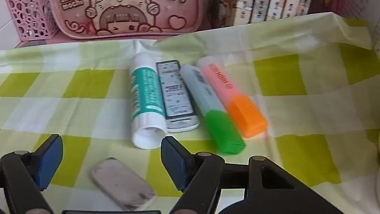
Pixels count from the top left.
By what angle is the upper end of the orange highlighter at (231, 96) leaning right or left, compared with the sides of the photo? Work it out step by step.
Ends: upper (201, 58); lower (259, 136)
Result: left by 37°
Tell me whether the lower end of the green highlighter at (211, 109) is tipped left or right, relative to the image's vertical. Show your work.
Ends: lower (234, 155); upper (185, 63)
Result: right
